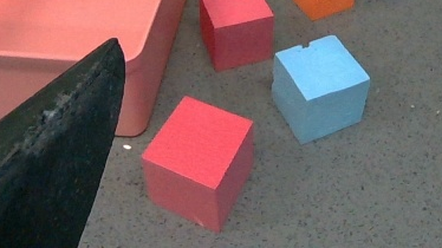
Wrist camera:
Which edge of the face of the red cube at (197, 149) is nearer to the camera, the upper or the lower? The lower edge.
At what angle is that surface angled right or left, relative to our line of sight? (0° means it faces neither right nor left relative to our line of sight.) Left by 4 degrees.
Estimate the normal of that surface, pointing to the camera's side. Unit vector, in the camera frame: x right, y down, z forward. [-0.03, -0.59, -0.81]
